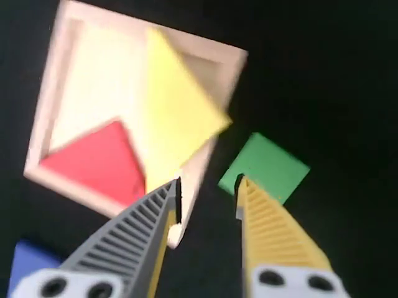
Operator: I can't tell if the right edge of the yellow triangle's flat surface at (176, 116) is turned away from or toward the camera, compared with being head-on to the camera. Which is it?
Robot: Toward.
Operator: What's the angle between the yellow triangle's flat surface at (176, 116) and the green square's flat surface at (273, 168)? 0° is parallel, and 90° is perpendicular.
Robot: 16 degrees.
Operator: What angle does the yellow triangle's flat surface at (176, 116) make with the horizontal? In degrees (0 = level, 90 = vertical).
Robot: 8 degrees.
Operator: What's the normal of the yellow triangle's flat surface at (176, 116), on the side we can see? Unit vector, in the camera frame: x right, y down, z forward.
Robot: (-0.39, 0.13, -0.91)
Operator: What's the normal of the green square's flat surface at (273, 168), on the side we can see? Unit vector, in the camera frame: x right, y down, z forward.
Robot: (-0.22, -0.09, -0.97)
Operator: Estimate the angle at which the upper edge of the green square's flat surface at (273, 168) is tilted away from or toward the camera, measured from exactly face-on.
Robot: Away by 2 degrees.
